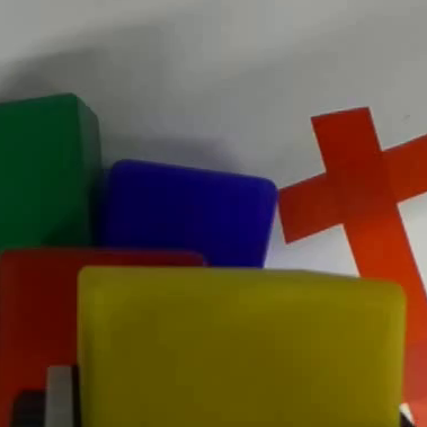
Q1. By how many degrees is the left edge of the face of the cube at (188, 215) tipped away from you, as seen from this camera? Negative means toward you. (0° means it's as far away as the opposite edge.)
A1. 0

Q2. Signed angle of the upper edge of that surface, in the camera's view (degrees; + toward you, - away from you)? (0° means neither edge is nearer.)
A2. -1

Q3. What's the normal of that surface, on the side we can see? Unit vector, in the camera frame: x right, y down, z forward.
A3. [0.03, -0.02, -1.00]

